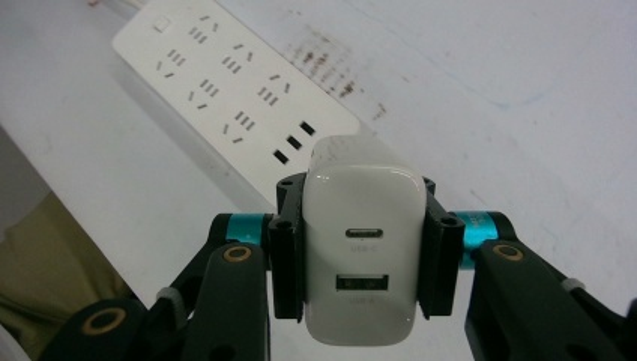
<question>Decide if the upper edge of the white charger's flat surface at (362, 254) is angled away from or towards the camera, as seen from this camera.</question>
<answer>Towards the camera</answer>
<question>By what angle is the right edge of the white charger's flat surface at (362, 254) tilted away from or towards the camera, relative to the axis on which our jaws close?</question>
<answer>1 degree towards the camera</answer>
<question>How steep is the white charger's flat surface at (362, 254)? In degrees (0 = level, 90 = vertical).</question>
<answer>27 degrees</answer>
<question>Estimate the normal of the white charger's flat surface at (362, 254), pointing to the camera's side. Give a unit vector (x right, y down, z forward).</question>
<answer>[-0.01, 0.27, -0.96]</answer>
